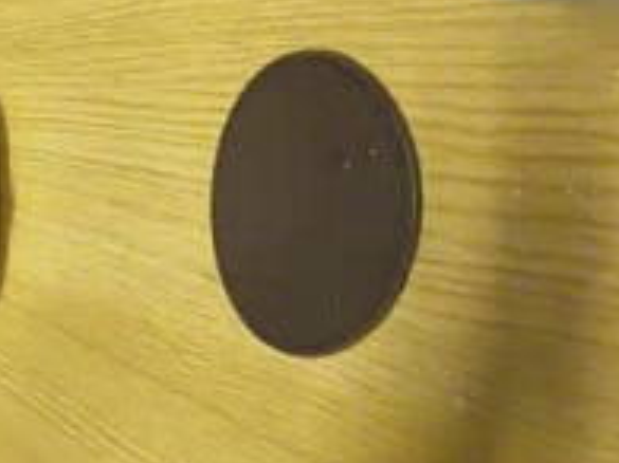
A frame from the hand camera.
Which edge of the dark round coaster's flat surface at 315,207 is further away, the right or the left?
left
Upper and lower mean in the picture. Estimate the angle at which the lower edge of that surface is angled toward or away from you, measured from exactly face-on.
4 degrees away
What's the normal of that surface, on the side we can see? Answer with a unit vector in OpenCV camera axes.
(-0.67, 0.06, -0.74)
